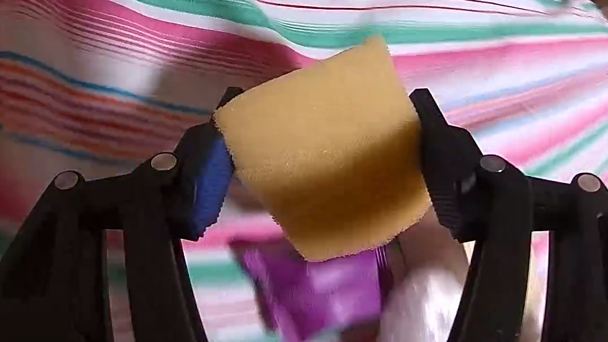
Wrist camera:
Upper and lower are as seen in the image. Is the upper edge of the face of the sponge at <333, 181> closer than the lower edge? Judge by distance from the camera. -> yes
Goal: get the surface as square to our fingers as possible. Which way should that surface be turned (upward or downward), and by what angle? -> turn it 9 degrees downward
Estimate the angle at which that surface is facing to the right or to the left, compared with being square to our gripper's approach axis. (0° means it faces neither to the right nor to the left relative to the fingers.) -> 7 degrees to the right
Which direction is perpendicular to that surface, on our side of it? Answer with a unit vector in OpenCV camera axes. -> (0.07, 0.55, -0.83)
